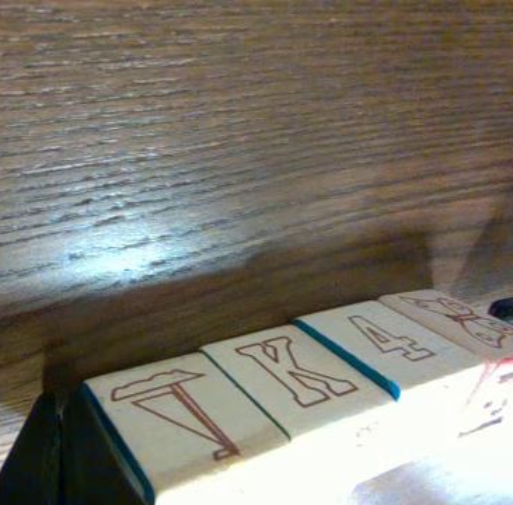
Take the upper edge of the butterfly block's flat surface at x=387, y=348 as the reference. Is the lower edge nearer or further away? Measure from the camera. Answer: Nearer.
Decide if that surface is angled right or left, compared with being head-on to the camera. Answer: Right.
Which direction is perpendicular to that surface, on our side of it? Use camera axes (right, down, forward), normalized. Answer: [0.21, -0.90, -0.39]
